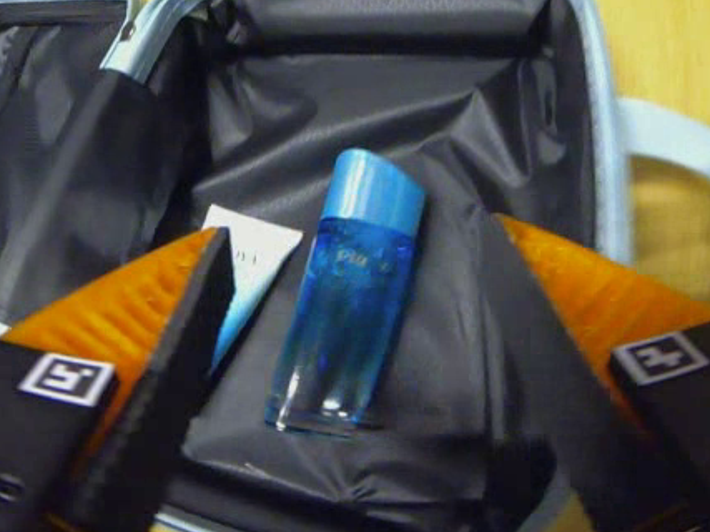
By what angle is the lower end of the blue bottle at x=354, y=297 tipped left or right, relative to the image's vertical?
15° left
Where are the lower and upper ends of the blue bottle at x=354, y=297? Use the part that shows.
x=315, y=435 and x=388, y=154
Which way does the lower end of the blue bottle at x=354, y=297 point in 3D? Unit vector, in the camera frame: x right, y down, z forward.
(-0.20, 0.98, -0.03)
